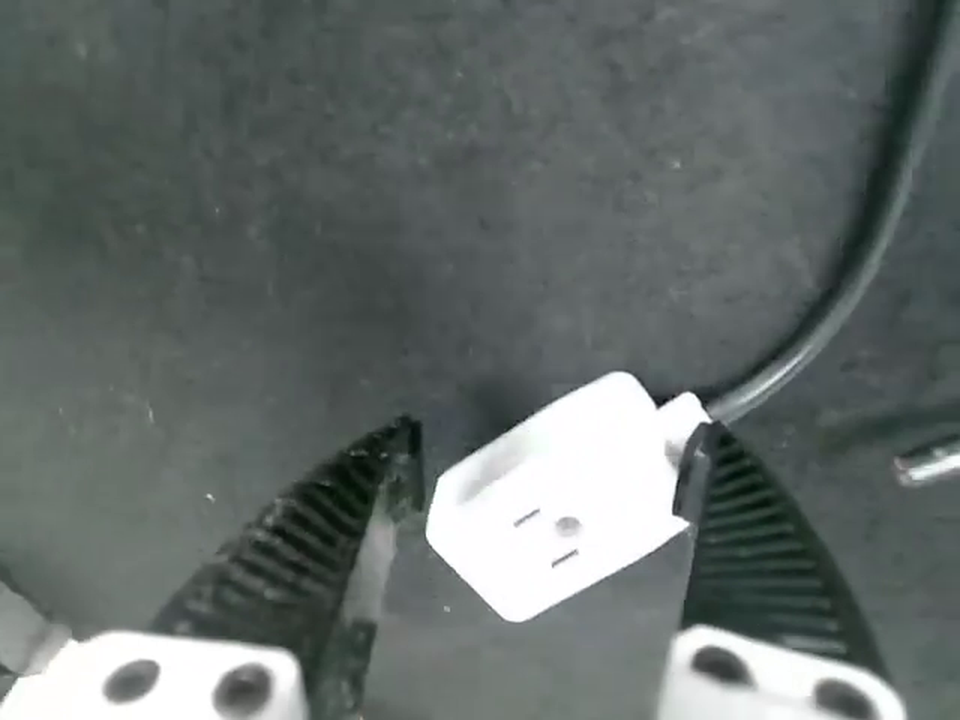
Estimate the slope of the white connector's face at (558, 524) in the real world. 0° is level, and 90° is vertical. 5°.
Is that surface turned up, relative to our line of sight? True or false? False.
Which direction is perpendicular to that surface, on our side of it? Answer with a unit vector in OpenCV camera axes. (-0.01, 0.55, -0.84)
